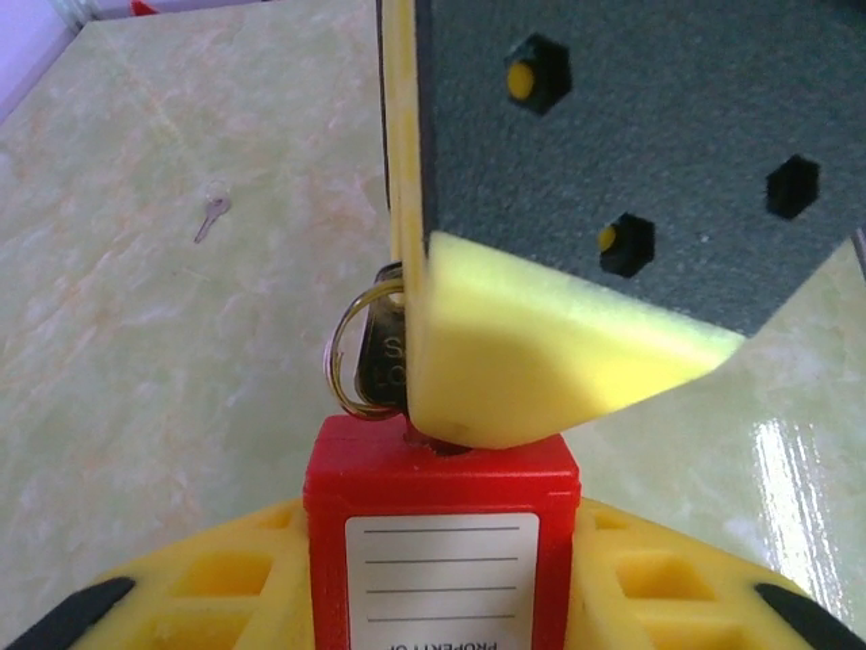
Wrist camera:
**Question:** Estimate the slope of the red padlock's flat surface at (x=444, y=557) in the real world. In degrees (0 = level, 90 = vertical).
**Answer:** 47 degrees

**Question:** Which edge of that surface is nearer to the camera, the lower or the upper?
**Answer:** upper

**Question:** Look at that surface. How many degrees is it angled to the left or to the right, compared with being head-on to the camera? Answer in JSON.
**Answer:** {"direction": "right", "degrees": 4}

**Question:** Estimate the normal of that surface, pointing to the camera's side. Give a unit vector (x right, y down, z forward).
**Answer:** x=0.03, y=0.22, z=-0.97

